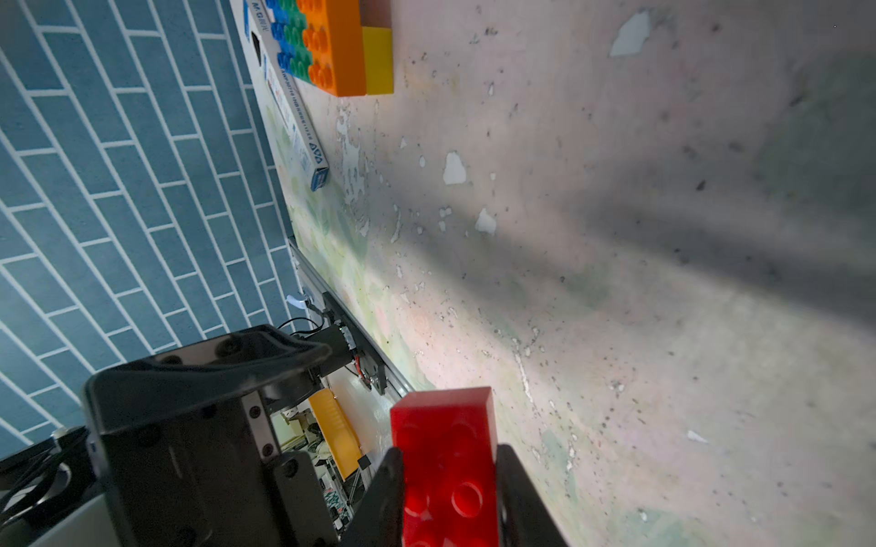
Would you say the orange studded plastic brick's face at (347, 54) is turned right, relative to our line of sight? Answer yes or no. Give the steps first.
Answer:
Normal (right, down, forward): (0.58, 0.52, -0.62)
Result: Yes.
